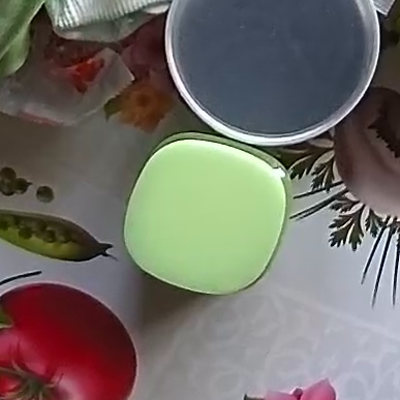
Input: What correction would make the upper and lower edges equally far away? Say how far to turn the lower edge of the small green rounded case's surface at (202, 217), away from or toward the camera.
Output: turn it toward the camera by 3 deg
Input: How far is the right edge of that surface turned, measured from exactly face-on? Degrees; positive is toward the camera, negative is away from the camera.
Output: 4
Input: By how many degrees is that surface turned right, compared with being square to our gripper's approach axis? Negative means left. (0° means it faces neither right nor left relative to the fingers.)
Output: -10
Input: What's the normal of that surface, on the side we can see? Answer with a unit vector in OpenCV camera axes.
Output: (-0.07, 0.03, -1.00)
